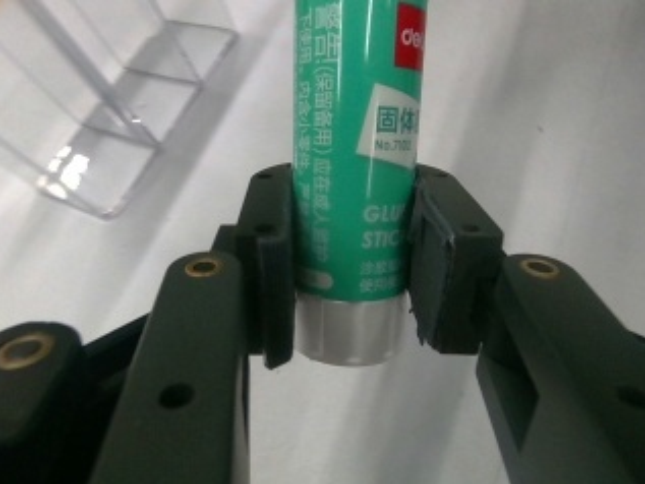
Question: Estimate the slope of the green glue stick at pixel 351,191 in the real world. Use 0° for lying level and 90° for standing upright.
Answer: 39°.

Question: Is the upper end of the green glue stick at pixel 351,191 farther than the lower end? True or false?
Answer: False.

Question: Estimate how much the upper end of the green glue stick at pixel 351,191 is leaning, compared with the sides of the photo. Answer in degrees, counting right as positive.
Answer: 2

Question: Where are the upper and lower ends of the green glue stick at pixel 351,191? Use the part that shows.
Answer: 358,0 and 345,365

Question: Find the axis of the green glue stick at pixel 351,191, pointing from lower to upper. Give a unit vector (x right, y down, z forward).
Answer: (0.02, -0.97, -0.24)

